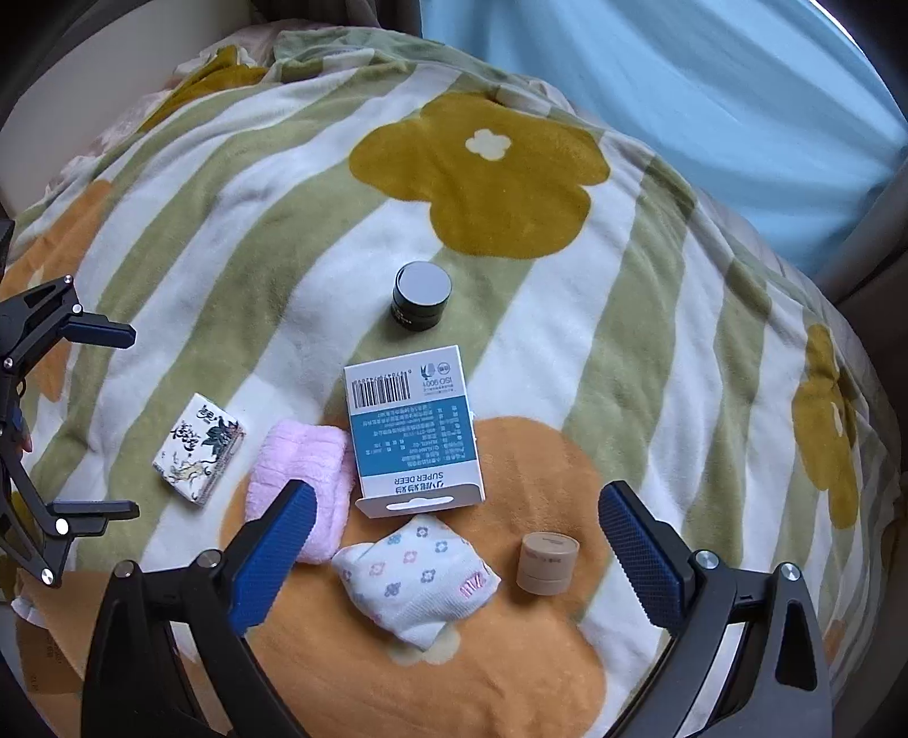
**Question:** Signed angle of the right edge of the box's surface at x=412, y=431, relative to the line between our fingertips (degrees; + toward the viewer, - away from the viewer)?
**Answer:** 3

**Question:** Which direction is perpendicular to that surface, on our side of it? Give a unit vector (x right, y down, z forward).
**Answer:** x=-0.06, y=-0.19, z=-0.98

